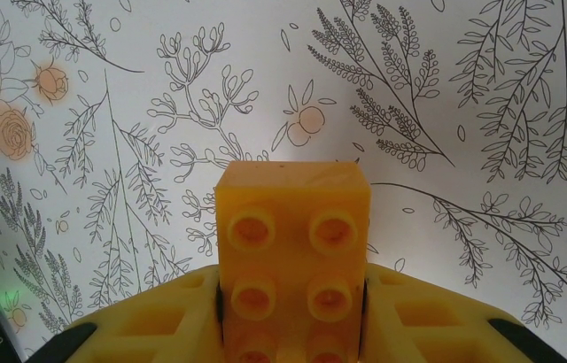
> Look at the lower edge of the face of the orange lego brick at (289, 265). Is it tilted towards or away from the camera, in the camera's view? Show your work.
Normal (right, down, forward): x=-0.03, y=0.31, z=-0.95
Result: away from the camera
